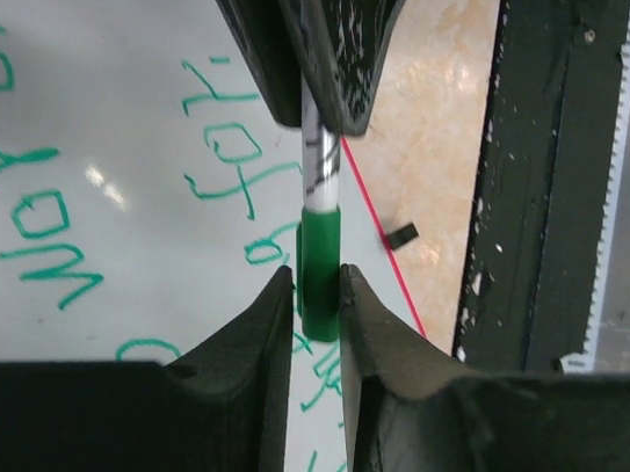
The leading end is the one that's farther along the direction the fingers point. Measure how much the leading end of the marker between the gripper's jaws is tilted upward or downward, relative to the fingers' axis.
57 deg up
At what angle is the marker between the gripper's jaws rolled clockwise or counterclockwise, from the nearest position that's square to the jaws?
1 deg CCW
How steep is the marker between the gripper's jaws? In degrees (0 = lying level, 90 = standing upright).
14 deg
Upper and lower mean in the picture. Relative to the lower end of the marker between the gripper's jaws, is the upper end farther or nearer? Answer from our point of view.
Nearer
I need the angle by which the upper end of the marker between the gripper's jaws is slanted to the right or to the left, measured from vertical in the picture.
1 deg left
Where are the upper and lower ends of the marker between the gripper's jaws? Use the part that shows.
(317, 78) and (320, 341)
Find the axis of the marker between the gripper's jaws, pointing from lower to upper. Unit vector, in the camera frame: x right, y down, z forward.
(-0.02, -0.95, -0.33)
